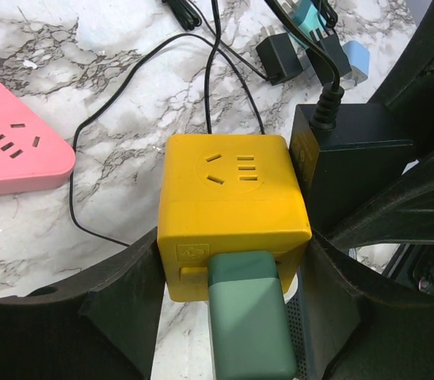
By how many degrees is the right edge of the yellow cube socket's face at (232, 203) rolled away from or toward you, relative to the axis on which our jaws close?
6° away from me

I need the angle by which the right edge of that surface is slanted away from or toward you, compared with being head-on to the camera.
4° away from me

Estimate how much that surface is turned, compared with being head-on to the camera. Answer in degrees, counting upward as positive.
38

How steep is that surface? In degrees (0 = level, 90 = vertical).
40°

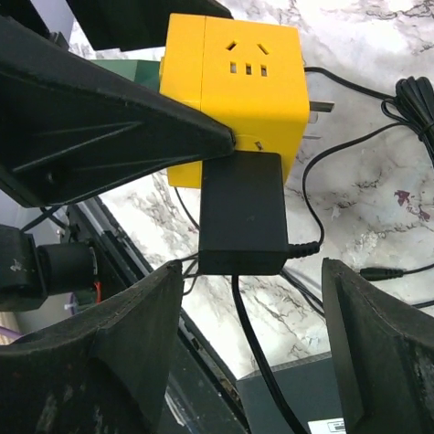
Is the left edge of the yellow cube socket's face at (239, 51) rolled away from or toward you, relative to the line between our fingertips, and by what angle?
9° toward me

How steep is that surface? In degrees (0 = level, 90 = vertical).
56°

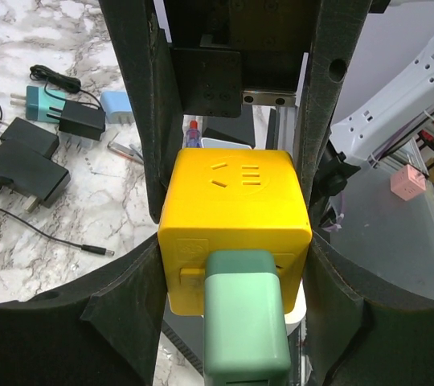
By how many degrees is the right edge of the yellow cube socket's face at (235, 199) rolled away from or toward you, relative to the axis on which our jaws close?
3° away from me

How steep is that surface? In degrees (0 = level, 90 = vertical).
28°

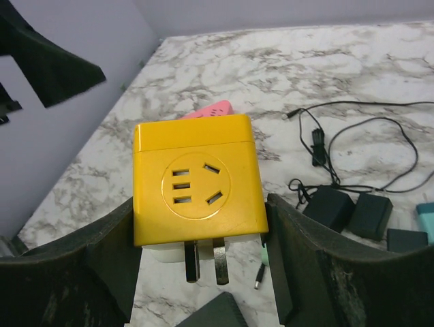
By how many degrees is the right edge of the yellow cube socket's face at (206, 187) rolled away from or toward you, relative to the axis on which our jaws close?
2° away from me

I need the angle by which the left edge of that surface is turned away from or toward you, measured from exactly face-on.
2° away from me

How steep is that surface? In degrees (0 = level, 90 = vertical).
29°

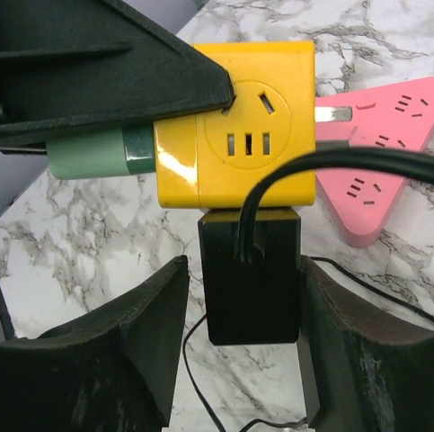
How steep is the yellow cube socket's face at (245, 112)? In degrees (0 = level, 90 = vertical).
40°

